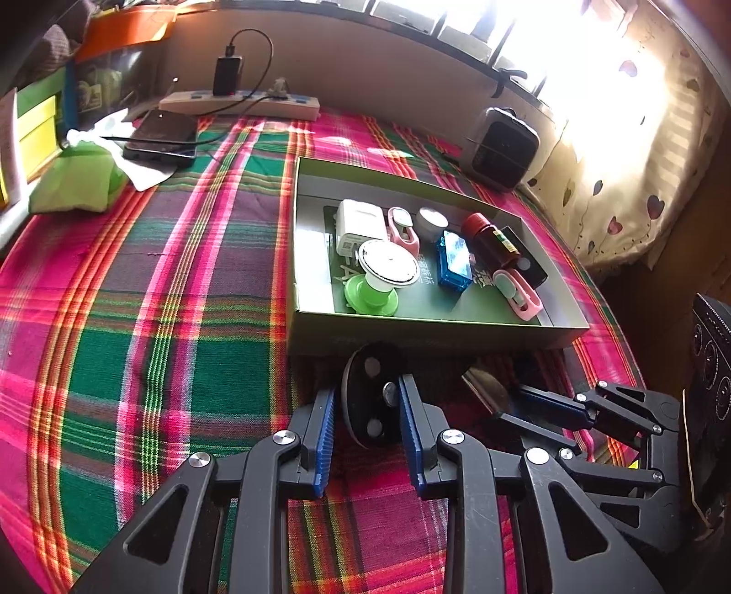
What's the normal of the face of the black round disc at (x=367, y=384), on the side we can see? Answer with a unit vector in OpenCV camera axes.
(0.48, -0.45, -0.75)
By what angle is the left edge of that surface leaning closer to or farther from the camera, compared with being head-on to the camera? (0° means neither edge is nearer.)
closer by 30°
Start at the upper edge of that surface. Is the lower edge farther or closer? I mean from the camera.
closer
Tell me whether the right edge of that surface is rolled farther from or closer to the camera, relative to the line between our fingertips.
farther
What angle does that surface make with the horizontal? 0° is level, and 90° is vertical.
14°
